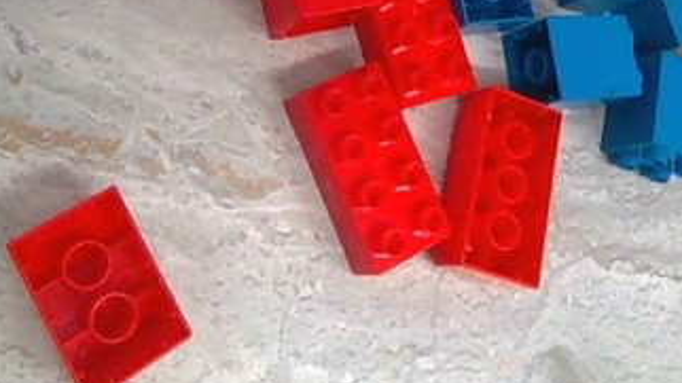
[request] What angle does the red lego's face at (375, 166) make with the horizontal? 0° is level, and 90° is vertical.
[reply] 4°
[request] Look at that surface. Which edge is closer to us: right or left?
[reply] The left edge
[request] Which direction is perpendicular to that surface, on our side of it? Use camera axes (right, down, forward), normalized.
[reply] (0.32, -0.06, -0.95)
